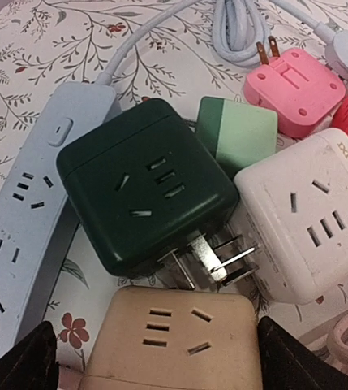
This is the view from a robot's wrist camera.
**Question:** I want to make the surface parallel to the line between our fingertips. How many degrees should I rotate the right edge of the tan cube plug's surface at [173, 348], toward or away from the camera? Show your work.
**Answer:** Normal (right, down, forward): [0.00, -0.88, -0.47]
Line between the fingertips: [1.00, -0.02, 0.08]
Result: Turn it 1° away from the camera.

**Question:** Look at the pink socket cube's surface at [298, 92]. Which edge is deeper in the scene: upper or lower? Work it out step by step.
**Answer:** Normal (right, down, forward): [-0.07, -0.33, -0.94]
Result: Upper.

